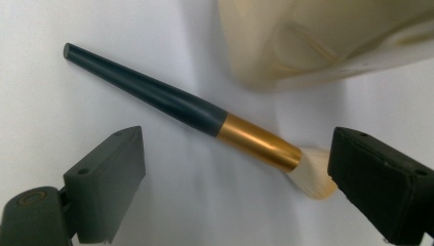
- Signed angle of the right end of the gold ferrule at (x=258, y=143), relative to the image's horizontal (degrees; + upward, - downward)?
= -26
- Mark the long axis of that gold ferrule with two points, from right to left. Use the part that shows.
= (x=298, y=162) and (x=222, y=126)
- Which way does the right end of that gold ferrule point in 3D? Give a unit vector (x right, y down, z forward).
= x=0.90, y=0.43, z=0.00
